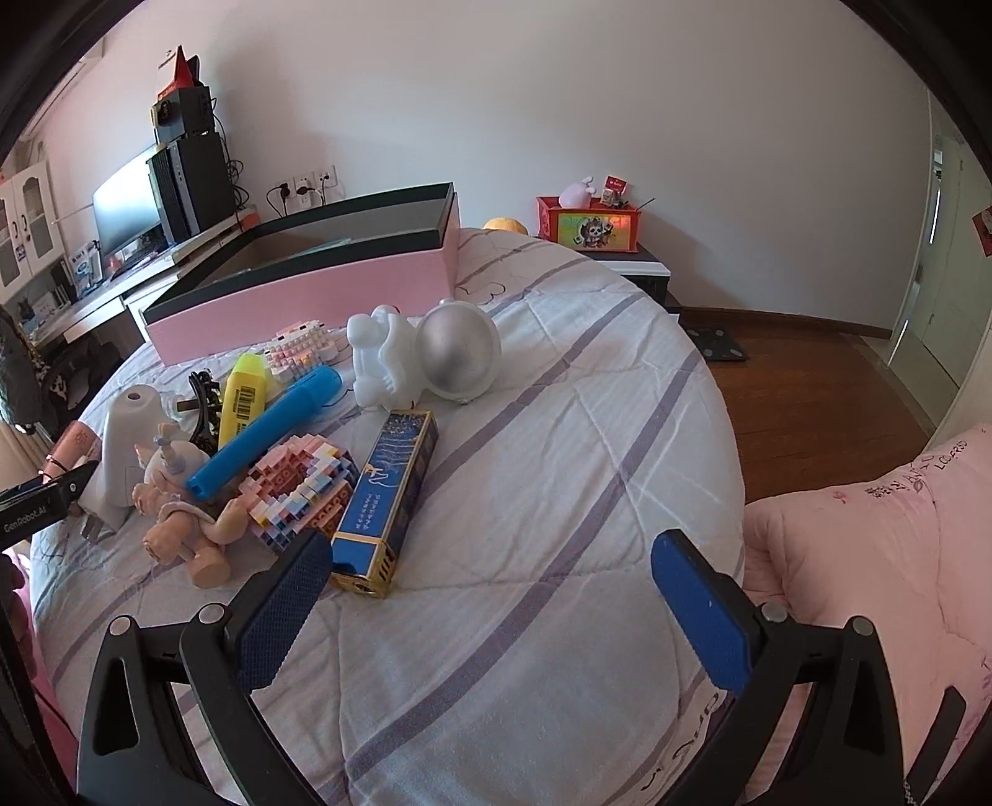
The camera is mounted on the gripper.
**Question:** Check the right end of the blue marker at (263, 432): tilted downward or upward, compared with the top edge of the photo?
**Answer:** upward

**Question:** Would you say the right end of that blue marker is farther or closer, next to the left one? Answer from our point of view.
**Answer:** farther

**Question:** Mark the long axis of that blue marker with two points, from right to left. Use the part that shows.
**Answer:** (338, 373) and (192, 495)

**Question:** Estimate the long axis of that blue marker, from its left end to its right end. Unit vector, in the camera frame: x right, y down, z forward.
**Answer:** [0.25, -0.46, 0.85]

